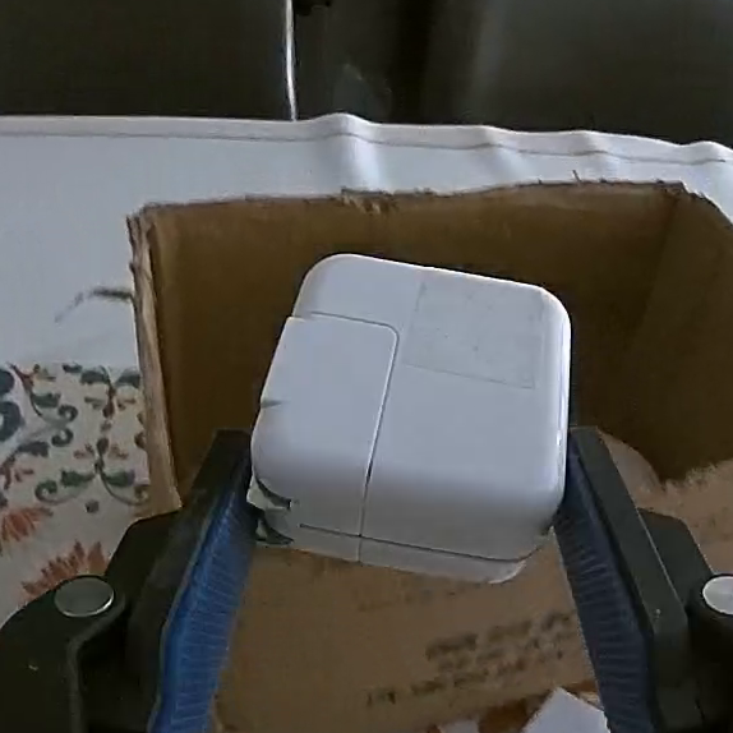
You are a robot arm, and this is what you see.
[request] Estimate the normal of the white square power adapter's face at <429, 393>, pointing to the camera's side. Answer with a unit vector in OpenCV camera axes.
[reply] x=0.06, y=-0.57, z=-0.82
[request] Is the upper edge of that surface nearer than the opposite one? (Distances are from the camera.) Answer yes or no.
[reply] No
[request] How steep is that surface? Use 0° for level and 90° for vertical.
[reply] 11°
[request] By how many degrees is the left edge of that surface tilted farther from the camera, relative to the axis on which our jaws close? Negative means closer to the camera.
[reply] -5
